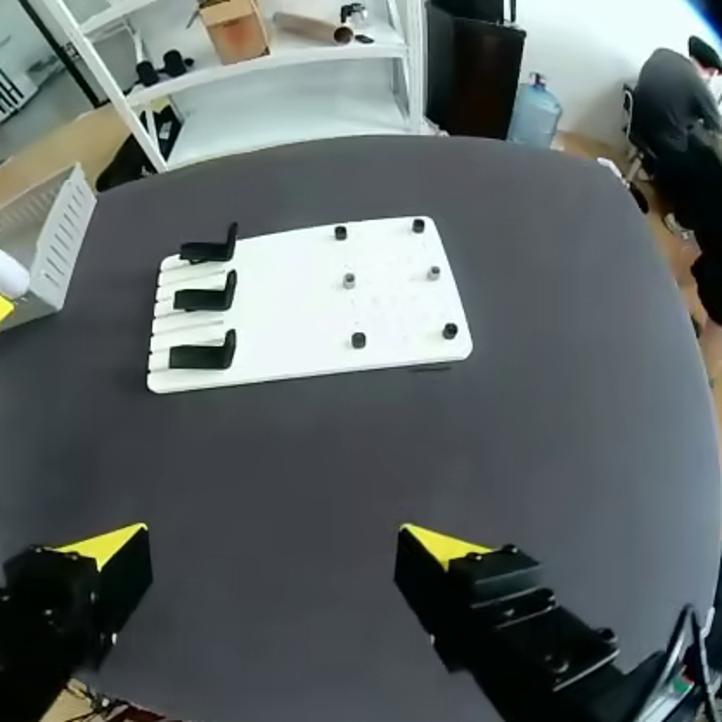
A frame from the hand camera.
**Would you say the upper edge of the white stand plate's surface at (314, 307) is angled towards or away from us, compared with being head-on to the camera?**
Away.

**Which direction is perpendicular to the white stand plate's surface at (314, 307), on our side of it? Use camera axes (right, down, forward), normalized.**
x=0.00, y=-0.37, z=-0.93

